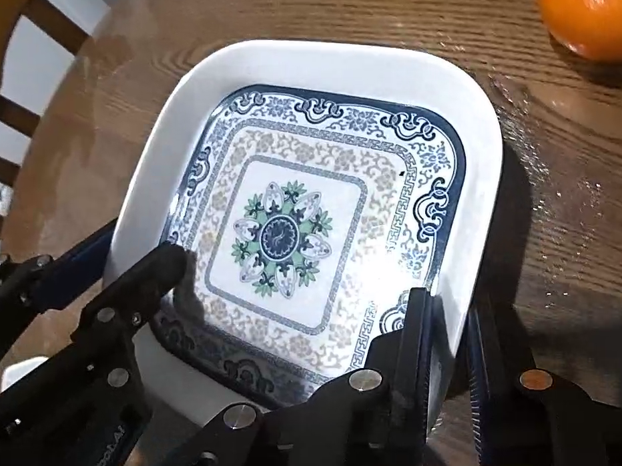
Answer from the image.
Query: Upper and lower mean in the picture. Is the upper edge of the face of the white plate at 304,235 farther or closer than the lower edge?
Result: Farther
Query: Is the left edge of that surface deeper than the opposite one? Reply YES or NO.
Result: YES
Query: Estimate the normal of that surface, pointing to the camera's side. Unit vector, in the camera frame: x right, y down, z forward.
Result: x=-0.42, y=-0.20, z=-0.89
